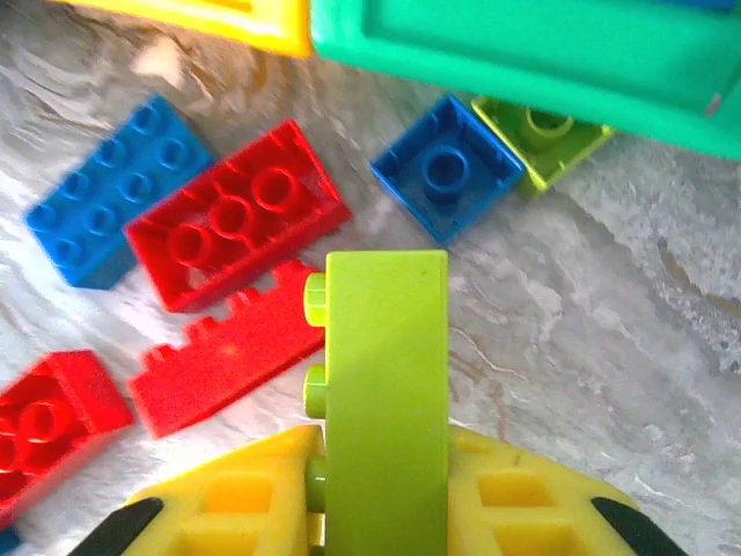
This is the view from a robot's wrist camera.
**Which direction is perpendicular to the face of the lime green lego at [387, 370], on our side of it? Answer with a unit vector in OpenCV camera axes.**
[-0.03, -0.01, -1.00]

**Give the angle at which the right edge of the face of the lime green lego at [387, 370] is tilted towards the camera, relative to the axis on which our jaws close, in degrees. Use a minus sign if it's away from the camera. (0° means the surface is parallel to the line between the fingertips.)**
1

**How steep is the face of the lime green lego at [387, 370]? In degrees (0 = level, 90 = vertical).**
9°

